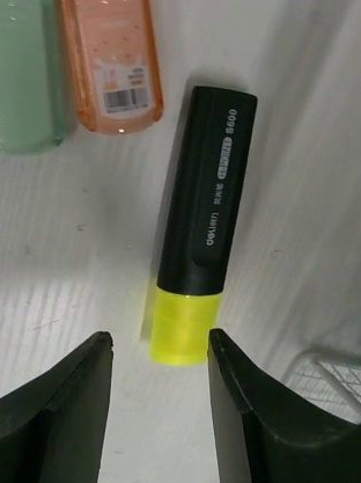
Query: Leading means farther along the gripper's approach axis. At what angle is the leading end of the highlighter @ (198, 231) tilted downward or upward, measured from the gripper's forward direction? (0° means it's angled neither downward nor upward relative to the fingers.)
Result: up by 59°
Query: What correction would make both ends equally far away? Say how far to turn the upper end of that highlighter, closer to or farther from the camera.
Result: turn it farther from the camera by 14°
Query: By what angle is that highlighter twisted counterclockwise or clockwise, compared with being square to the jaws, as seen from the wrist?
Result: CW by 13°
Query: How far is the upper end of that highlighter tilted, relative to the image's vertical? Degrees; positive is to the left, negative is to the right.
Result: -11
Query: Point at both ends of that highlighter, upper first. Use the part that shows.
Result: (227, 88) and (171, 366)
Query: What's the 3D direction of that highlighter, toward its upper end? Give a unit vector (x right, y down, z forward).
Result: (0.18, -0.95, -0.25)
